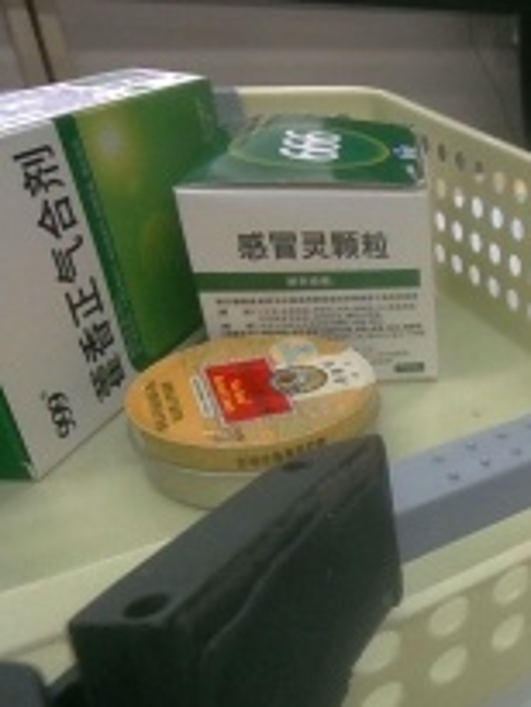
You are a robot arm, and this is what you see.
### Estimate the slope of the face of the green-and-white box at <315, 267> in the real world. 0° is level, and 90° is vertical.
89 degrees

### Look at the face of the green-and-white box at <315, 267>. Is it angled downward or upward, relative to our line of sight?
downward

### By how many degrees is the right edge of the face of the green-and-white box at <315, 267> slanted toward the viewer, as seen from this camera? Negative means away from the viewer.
3

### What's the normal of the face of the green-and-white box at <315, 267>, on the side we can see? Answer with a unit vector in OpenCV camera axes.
[-0.09, 0.47, -0.88]

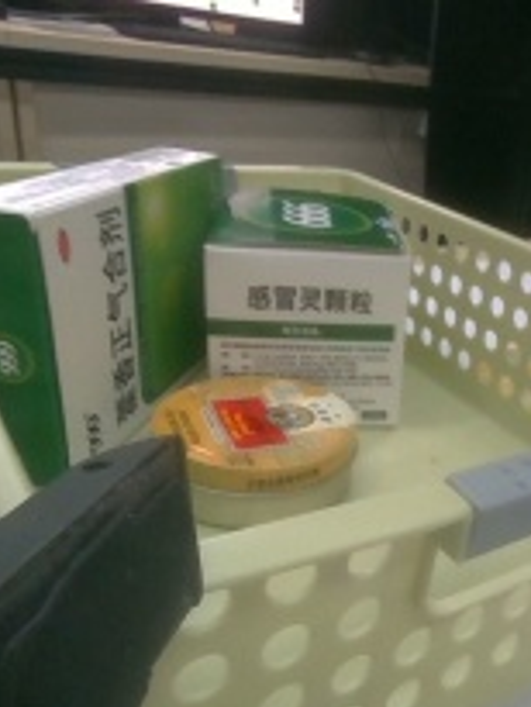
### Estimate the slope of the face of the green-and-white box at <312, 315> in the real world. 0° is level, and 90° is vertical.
89 degrees

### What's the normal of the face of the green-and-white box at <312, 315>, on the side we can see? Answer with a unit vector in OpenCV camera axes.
[-0.02, 0.40, -0.92]

